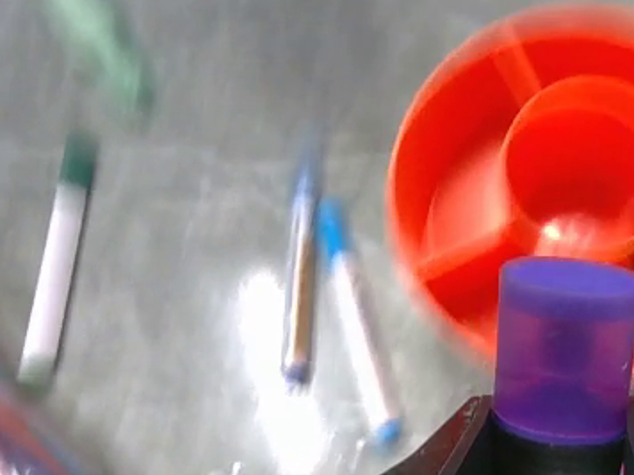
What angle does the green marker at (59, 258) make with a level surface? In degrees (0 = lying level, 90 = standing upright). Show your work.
Ends: upper (85, 133); lower (33, 385)
Axis, lower to upper (right, down, forward): x=0.13, y=-0.94, z=0.31
Up: x=-0.30, y=-0.30, z=-0.91
Result: 2 degrees
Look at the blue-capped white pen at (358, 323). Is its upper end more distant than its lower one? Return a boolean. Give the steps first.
Ends: upper (324, 199); lower (391, 444)
Axis, lower to upper (right, down, forward): x=-0.22, y=-0.92, z=0.33
Result: True
